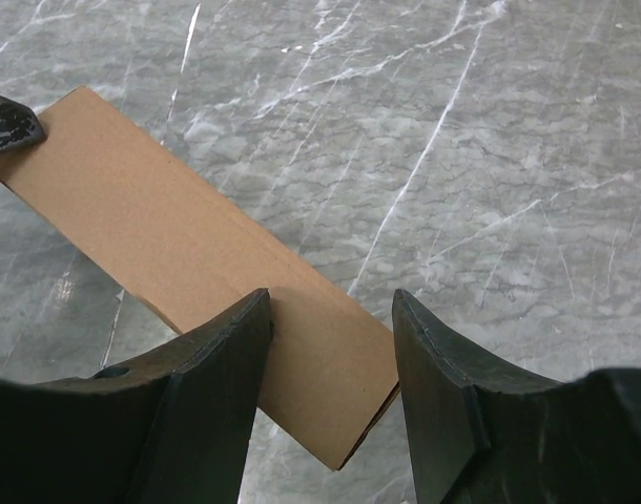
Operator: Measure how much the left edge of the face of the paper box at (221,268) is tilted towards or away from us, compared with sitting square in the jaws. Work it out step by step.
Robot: Normal (right, down, forward): [0.04, -0.32, -0.95]
Line between the fingertips: [1.00, 0.00, -0.07]
Result: Towards by 6°
